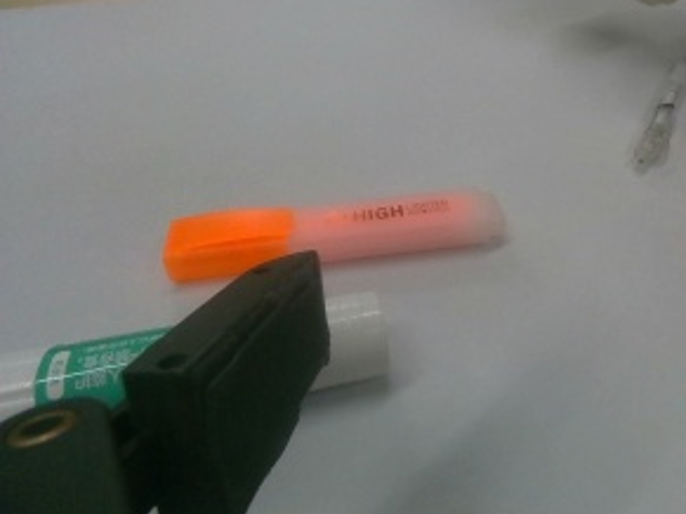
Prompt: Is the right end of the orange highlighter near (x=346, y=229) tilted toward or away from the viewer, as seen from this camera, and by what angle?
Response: 0°

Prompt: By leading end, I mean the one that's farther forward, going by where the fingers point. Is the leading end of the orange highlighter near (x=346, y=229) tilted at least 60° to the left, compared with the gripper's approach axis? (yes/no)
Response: no

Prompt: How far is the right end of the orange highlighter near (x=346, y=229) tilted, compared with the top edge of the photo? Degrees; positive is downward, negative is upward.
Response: -5

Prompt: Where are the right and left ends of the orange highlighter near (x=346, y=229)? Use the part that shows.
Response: (x=503, y=214) and (x=162, y=247)

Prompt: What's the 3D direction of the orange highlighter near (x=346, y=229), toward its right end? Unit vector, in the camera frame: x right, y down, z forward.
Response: (0.99, -0.11, -0.01)

